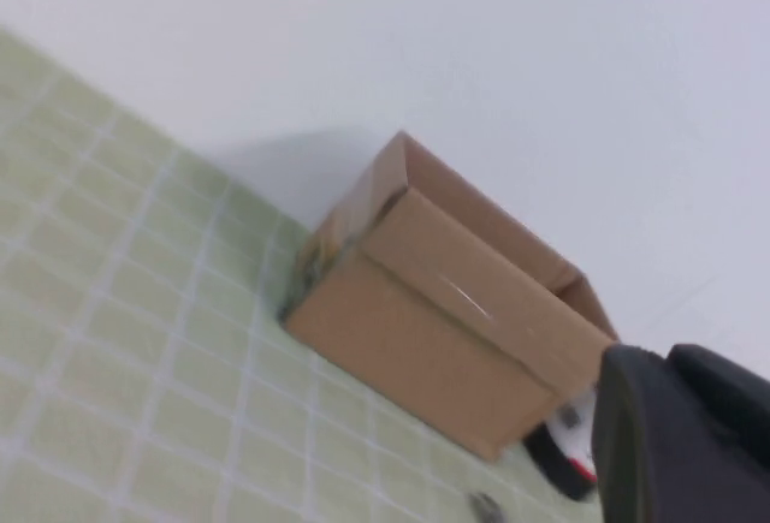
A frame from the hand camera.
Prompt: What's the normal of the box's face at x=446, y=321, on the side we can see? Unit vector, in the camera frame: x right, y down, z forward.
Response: (-0.06, 0.52, -0.85)

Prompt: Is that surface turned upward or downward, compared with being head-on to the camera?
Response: down

